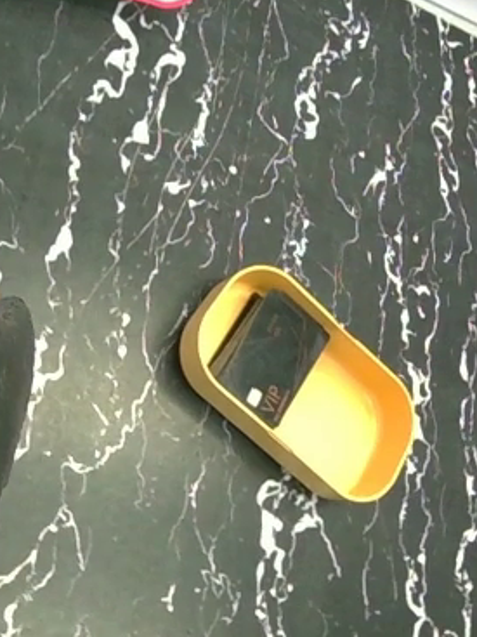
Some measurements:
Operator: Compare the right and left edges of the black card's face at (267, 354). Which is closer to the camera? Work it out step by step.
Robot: Normal (right, down, forward): [0.46, -0.17, -0.87]
Result: left
